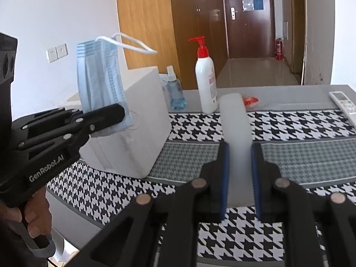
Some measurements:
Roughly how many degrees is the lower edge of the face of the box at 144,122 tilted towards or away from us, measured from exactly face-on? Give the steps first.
Normal (right, down, forward): [0.92, 0.01, -0.39]
Result: 0°

